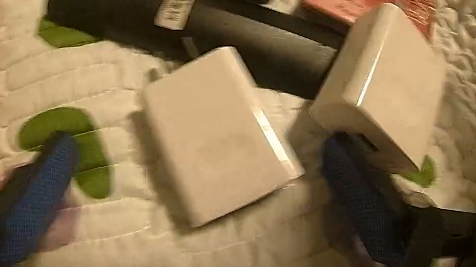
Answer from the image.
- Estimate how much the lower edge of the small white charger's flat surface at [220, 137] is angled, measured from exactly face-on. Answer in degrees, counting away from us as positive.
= -8
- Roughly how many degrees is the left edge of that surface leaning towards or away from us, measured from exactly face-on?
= 7° away from us
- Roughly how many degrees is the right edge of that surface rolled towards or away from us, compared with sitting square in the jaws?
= 12° towards us
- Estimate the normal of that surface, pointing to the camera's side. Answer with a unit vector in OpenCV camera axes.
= x=-0.07, y=-0.15, z=-0.99
